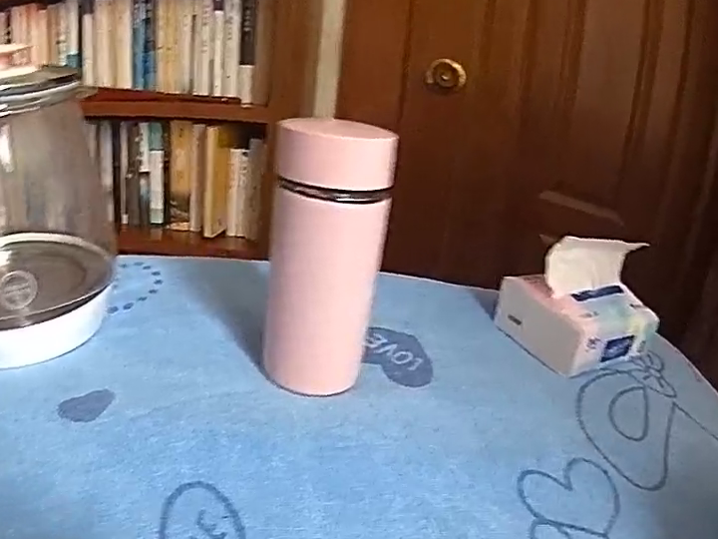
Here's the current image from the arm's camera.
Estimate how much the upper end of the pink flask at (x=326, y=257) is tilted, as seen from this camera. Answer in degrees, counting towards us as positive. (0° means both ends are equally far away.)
22

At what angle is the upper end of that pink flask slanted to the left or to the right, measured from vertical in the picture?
right by 7°

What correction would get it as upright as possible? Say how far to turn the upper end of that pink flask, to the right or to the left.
turn it right by 1°

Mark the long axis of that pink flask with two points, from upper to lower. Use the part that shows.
(x=342, y=119) and (x=307, y=396)

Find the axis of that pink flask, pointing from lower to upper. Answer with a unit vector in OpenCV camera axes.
x=0.15, y=-0.92, z=-0.36

